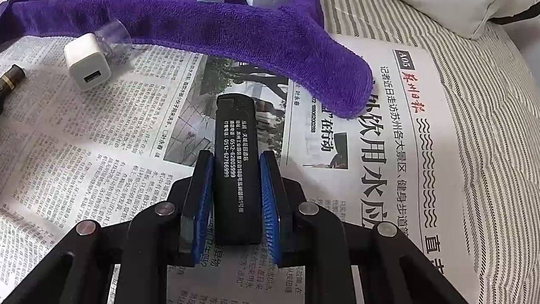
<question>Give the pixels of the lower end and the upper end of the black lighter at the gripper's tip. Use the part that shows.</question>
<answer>(237, 245) and (235, 93)</answer>
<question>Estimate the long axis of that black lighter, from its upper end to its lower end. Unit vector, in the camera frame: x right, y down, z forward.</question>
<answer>[0.09, 0.90, -0.43]</answer>
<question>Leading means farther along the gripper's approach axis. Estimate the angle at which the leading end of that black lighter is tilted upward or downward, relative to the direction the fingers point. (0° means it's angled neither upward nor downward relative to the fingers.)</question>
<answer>37 deg up</answer>
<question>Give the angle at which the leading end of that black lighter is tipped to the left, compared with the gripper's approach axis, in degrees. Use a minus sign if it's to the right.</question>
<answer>1</answer>
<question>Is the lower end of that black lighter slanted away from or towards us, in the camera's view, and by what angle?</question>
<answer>24 deg towards</answer>
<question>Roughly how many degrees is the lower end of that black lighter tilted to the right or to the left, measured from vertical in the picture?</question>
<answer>1 deg right</answer>
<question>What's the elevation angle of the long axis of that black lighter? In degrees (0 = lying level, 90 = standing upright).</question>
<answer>2 deg</answer>
